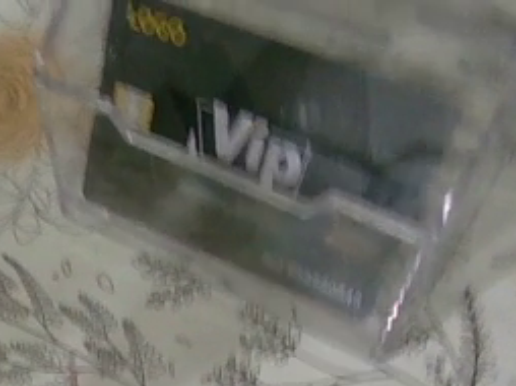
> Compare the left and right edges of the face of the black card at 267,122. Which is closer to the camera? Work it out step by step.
Normal (right, down, forward): x=-0.38, y=0.30, z=-0.87
Result: right
